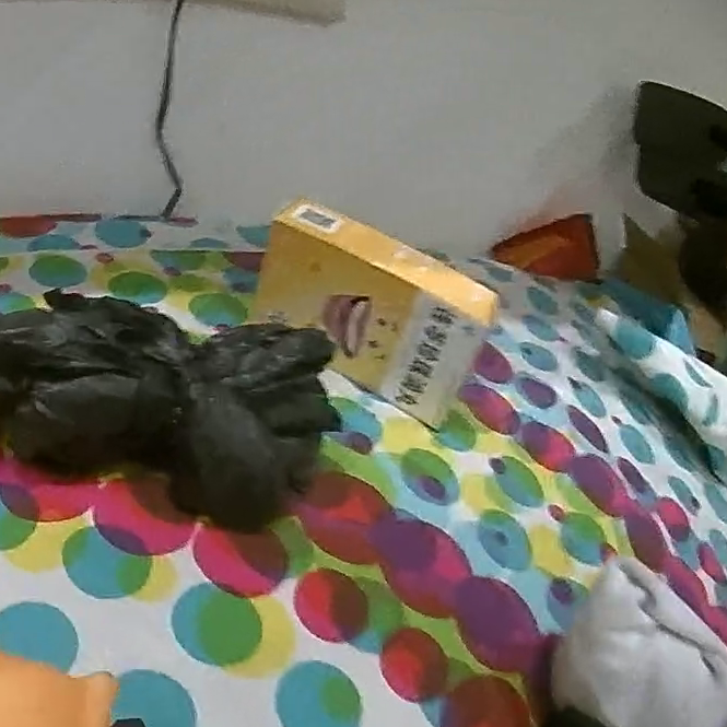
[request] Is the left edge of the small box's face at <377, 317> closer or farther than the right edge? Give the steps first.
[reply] Normal (right, down, forward): x=-0.33, y=0.44, z=-0.84
Result: farther
